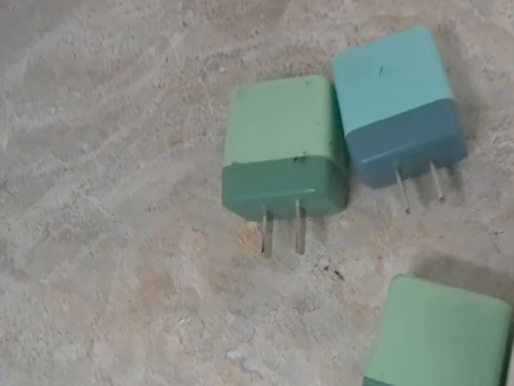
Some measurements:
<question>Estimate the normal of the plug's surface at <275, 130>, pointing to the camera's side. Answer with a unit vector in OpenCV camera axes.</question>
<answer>x=-0.42, y=-0.32, z=-0.85</answer>
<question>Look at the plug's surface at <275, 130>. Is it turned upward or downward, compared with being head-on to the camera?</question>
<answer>up</answer>
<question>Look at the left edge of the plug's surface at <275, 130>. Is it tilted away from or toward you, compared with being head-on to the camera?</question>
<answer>away</answer>
